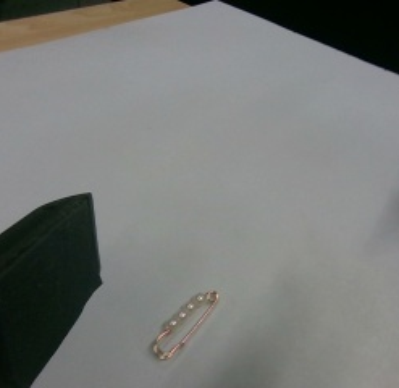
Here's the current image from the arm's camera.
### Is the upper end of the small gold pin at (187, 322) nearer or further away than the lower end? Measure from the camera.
Further away

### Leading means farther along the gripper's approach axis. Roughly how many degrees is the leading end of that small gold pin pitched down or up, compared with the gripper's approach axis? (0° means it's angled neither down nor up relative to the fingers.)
17° up

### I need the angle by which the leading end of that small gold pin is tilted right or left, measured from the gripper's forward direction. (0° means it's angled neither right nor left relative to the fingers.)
35° right

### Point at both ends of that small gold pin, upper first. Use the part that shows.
(214, 291) and (157, 356)

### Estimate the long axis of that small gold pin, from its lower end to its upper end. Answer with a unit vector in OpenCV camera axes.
[0.62, -0.48, 0.62]

